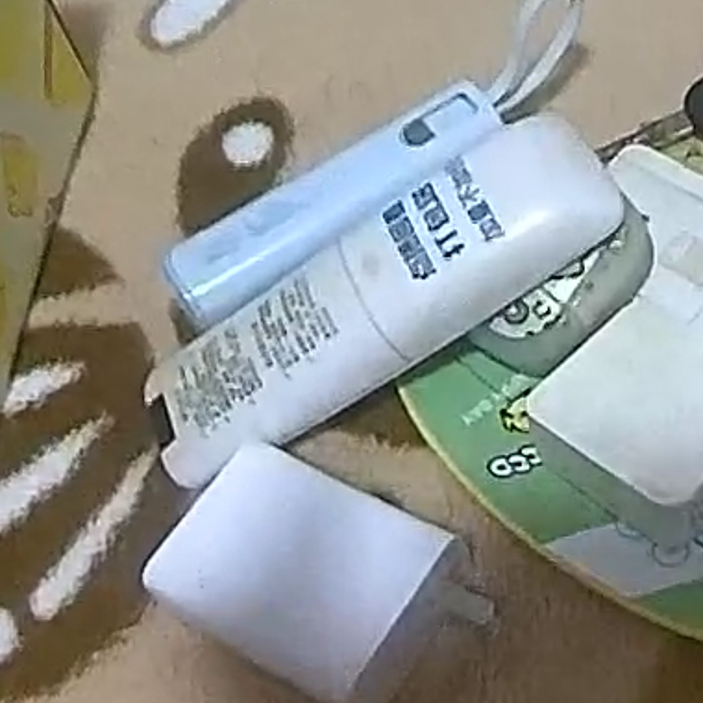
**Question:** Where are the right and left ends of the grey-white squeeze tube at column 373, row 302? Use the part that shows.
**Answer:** column 590, row 148 and column 151, row 445

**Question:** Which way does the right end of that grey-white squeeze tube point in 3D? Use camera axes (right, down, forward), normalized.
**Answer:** x=0.78, y=-0.53, z=-0.33

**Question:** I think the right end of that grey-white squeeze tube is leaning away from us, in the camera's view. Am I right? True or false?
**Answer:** false

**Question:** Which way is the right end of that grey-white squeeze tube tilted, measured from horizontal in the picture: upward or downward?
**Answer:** up

